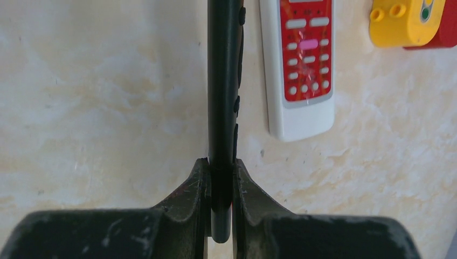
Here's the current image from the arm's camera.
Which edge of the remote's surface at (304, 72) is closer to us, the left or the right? The left edge
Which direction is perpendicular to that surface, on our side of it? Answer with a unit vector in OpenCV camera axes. (0.33, 0.26, -0.91)
